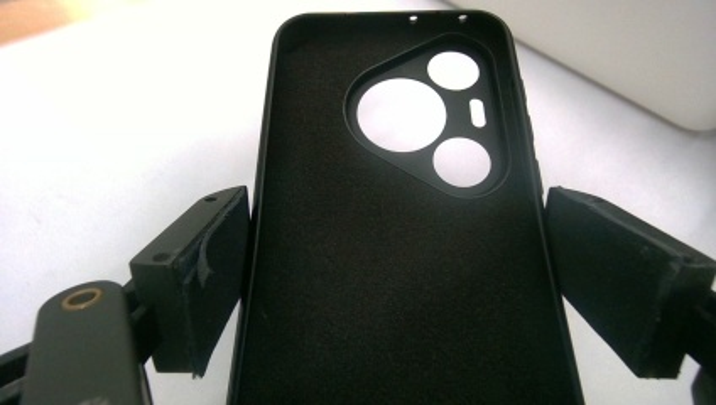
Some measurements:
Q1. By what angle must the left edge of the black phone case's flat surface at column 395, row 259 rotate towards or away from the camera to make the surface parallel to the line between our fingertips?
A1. turn it 1° towards the camera

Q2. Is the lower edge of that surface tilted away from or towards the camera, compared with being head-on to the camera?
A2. towards

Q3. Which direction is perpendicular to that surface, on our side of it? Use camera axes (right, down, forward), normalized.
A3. [-0.01, -0.41, -0.91]

